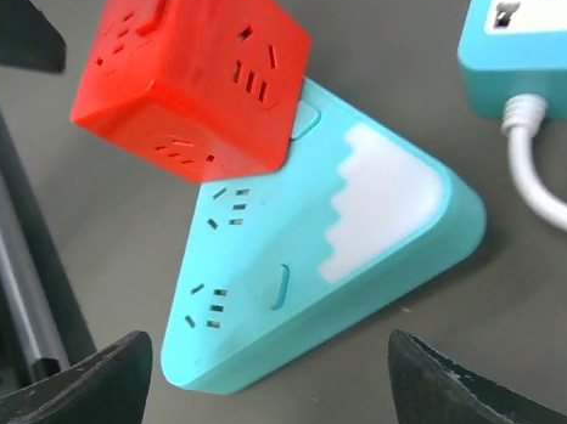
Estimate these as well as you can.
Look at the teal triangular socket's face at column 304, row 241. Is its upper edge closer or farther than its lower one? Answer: Farther
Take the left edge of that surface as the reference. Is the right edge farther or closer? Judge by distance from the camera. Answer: Closer
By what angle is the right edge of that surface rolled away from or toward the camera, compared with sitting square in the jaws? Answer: Toward the camera by 40°
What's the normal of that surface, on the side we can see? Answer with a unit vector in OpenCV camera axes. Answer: x=-0.63, y=-0.35, z=-0.69
